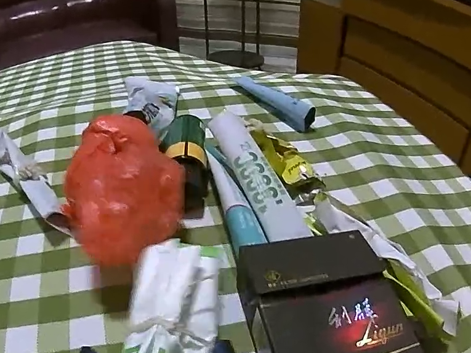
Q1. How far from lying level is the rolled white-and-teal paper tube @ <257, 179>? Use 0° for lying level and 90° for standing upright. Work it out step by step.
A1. Ends: upper <217, 114>; lower <294, 245>
Axis, lower to upper (right, down, forward): (-0.42, -0.76, 0.50)
Up: (0.06, -0.82, -0.57)
Result: 18°

